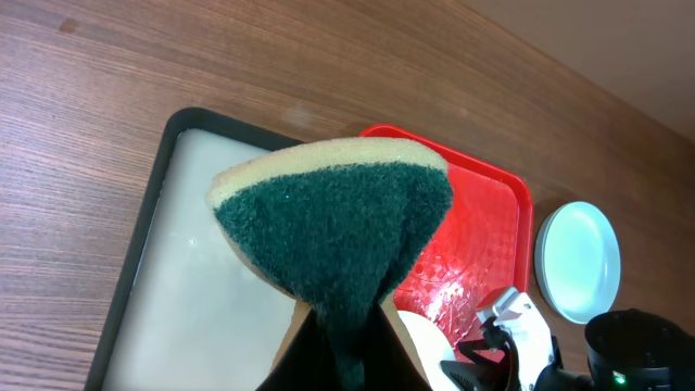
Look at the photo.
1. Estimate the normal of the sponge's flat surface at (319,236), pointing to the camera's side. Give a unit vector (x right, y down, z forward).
[0.08, 0.16, -0.98]
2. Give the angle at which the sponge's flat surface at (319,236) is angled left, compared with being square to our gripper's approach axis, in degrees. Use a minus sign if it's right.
-5
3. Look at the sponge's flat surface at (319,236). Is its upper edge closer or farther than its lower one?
Closer
